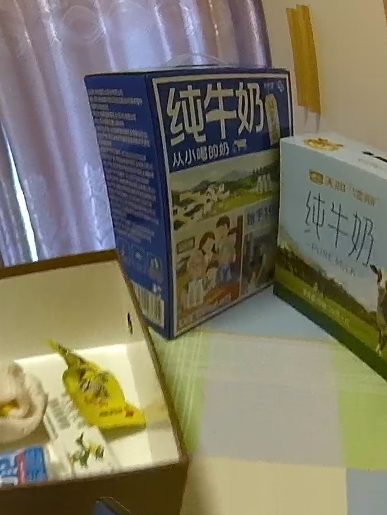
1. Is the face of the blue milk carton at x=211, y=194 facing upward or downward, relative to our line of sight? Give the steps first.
Normal (right, down, forward): [0.70, 0.35, -0.63]
Result: Down
